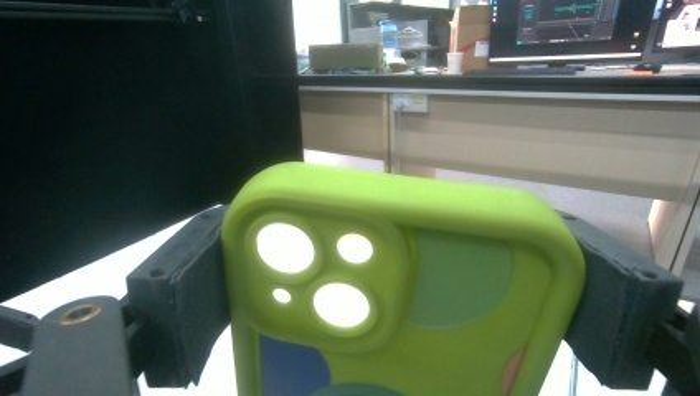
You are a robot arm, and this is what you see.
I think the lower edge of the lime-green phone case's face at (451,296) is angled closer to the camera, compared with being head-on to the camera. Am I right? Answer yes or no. No.
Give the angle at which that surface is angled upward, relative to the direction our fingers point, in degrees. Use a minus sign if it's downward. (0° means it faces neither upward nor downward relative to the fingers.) 0
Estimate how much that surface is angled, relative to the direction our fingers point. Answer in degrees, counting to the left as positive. 7
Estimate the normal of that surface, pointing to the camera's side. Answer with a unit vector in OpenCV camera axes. (-0.12, 0.31, -0.94)
